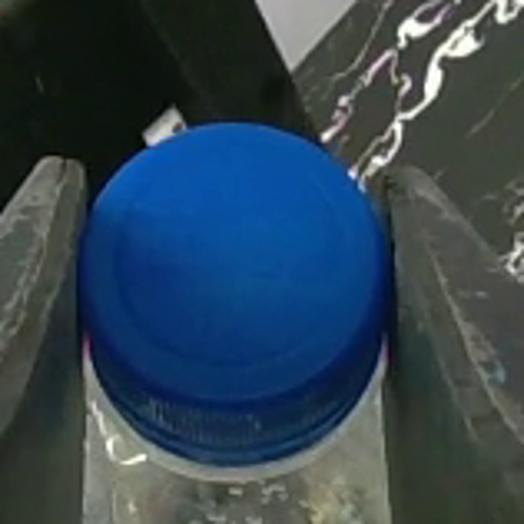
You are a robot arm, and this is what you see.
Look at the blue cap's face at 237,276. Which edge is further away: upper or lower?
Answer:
upper
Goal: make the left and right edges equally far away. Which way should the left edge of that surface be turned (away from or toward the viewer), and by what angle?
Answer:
turn it toward the viewer by 1 degree
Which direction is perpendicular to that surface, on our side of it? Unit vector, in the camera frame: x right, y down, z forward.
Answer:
[0.00, -0.37, -0.93]
